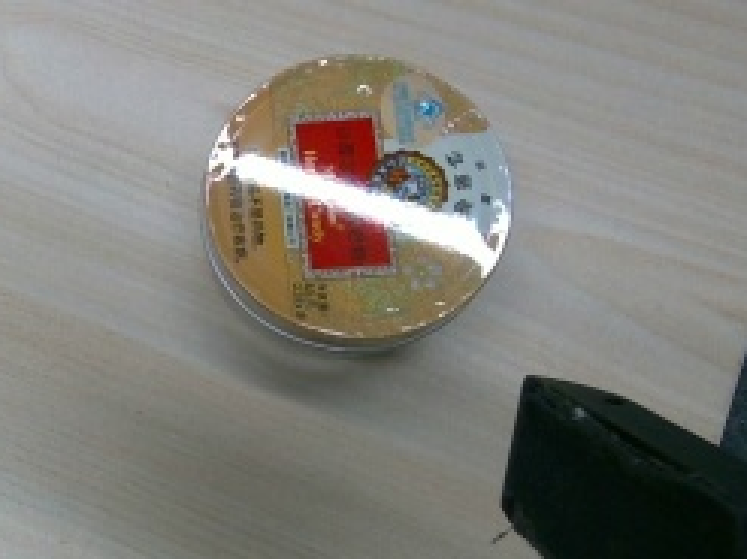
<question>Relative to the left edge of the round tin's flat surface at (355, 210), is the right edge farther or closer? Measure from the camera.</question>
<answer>Farther.</answer>
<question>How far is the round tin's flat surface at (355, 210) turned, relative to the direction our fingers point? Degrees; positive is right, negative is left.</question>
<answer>-5</answer>
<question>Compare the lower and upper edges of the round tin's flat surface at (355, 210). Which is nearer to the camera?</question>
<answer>Lower.</answer>
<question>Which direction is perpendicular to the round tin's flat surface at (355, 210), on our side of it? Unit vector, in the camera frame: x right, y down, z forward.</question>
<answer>x=0.23, y=-0.30, z=-0.93</answer>
